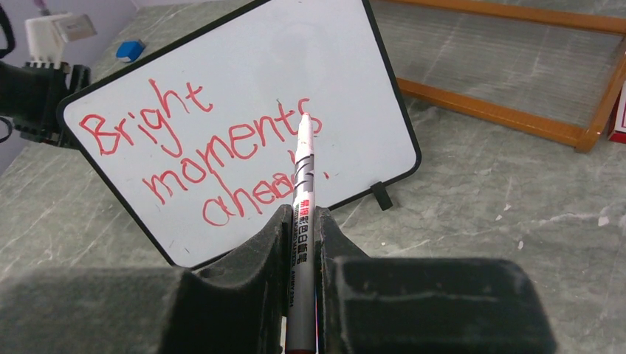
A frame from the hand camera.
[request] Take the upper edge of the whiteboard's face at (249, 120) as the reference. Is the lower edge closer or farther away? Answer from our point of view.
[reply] farther away
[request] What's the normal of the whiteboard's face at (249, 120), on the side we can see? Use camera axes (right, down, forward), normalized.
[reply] x=0.06, y=0.37, z=-0.93
